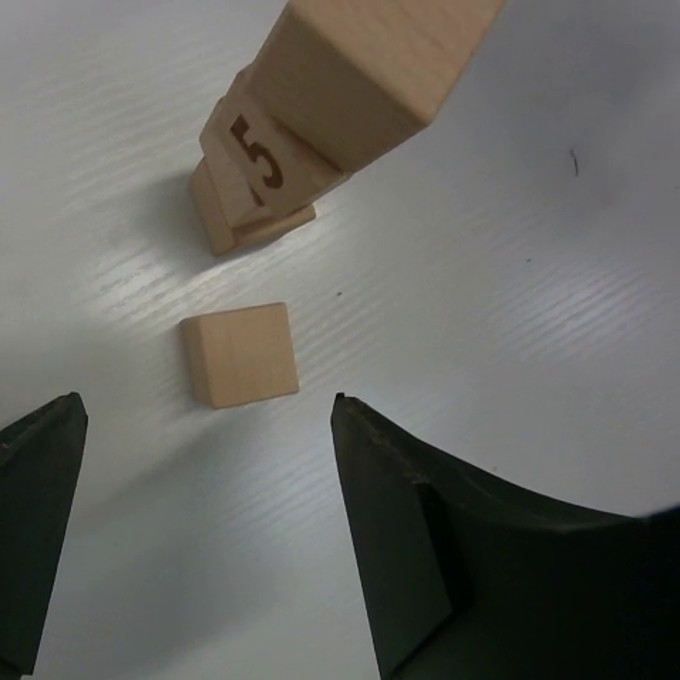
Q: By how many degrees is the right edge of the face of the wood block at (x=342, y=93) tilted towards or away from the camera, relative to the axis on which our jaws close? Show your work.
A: Normal (right, down, forward): x=-0.49, y=0.83, z=-0.27
Line between the fingertips: x=0.98, y=-0.01, z=0.20
Result: 33 degrees towards
